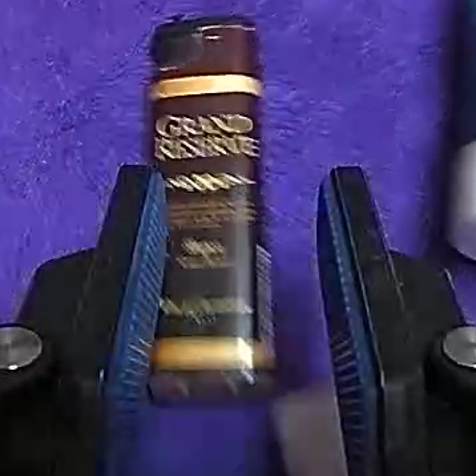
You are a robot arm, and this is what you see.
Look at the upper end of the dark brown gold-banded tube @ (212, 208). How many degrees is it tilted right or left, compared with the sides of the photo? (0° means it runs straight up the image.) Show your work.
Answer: Ends: upper (206, 16); lower (220, 398)
Result: 2° left
